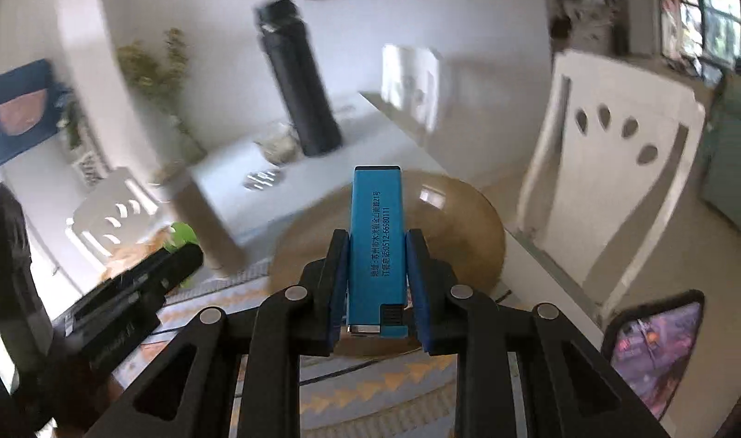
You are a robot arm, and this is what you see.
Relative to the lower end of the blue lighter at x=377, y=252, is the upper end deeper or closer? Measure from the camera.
deeper

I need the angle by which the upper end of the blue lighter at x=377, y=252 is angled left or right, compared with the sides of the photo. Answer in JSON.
{"direction": "right", "degrees": 1}

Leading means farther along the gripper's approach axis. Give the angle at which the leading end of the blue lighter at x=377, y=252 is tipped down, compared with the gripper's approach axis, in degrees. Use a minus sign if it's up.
-44

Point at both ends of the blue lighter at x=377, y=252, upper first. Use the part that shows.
x=378, y=165 and x=375, y=338

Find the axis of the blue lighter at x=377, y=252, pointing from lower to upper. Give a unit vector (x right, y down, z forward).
[0.03, -0.94, 0.35]

